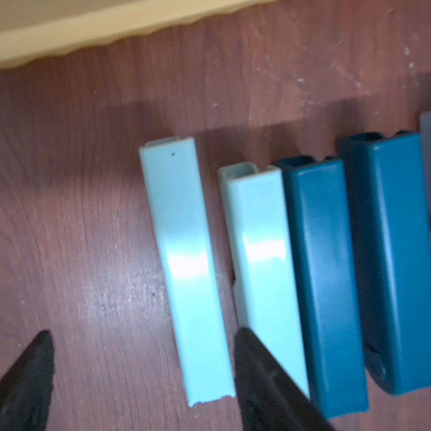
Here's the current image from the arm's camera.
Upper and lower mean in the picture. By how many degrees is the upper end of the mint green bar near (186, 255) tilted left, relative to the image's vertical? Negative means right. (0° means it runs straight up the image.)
10
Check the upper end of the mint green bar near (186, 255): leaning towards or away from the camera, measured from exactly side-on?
towards
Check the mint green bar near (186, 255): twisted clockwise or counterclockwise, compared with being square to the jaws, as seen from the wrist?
counterclockwise
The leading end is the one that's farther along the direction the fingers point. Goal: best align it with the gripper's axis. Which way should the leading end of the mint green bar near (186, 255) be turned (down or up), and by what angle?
turn it down by 71 deg
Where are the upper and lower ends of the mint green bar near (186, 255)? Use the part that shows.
(166, 138) and (211, 402)
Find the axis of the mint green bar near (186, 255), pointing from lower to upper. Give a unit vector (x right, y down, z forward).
x=-0.14, y=-0.93, z=-0.33
